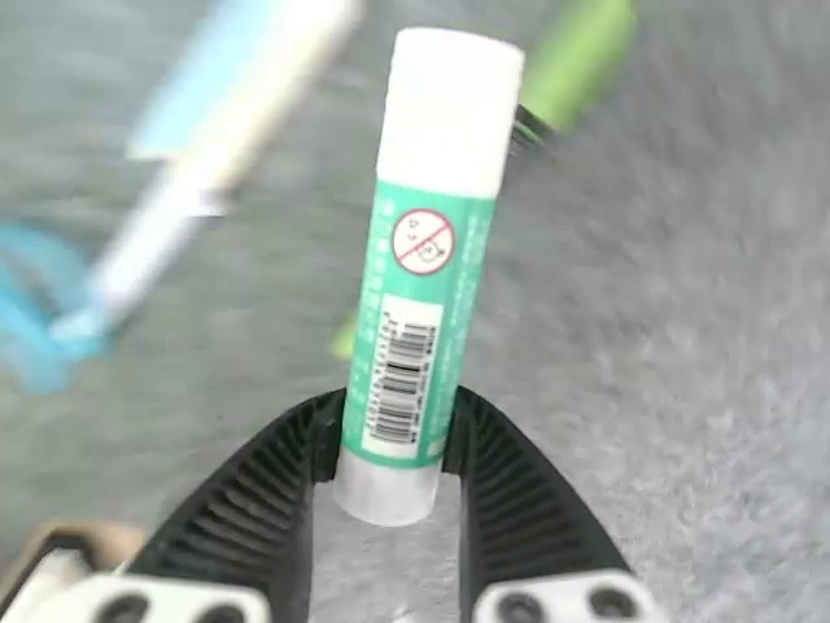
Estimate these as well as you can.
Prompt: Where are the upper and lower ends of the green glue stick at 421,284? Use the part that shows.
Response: 460,31 and 383,525

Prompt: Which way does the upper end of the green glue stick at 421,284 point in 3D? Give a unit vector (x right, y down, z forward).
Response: [0.14, -0.93, -0.35]

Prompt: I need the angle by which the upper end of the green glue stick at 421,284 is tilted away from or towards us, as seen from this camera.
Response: Towards by 21°.

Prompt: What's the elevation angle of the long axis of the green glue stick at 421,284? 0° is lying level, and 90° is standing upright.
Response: 3°.

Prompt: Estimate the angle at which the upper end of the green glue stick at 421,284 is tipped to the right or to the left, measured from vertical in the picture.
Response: Right by 9°.

